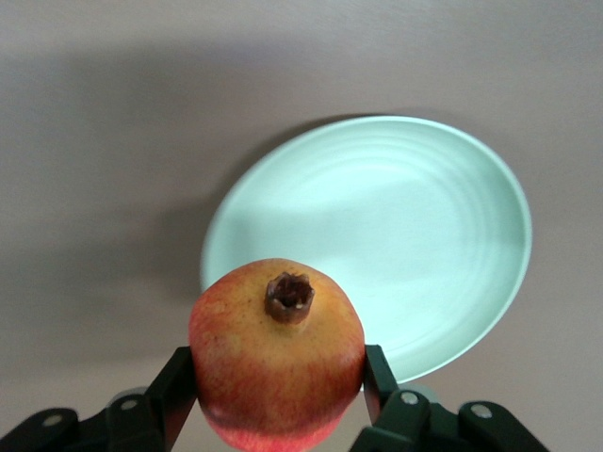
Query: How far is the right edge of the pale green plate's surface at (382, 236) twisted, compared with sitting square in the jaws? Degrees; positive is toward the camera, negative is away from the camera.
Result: -4
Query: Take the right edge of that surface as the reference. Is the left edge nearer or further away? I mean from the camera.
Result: nearer
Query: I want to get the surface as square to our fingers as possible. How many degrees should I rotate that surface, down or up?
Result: turn it up by 20 deg
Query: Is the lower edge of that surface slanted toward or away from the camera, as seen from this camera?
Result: away
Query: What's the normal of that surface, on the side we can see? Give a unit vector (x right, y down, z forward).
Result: x=0.07, y=0.45, z=-0.89
